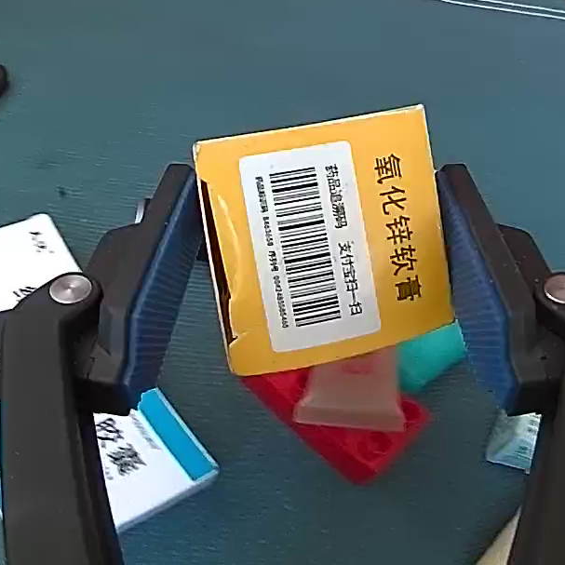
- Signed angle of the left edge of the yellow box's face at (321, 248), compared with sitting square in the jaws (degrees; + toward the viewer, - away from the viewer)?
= 4
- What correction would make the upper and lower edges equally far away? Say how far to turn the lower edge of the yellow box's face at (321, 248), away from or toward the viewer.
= turn it toward the viewer by 1 deg
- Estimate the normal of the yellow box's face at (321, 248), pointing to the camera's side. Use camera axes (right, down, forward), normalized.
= (0.04, 0.08, -1.00)
